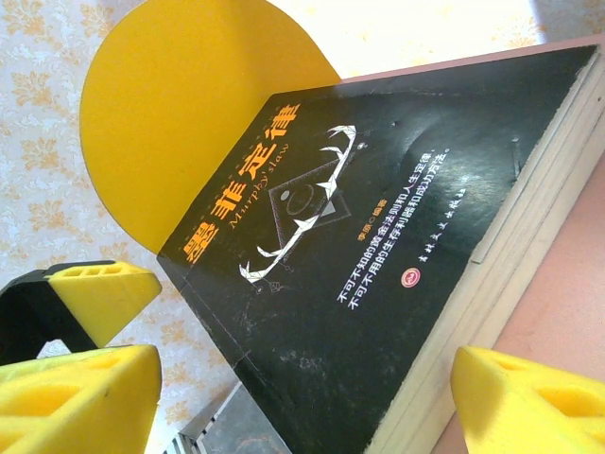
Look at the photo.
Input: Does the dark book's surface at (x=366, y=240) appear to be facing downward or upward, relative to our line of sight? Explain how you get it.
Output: Normal (right, down, forward): x=-0.65, y=-0.52, z=-0.55
Result: Up
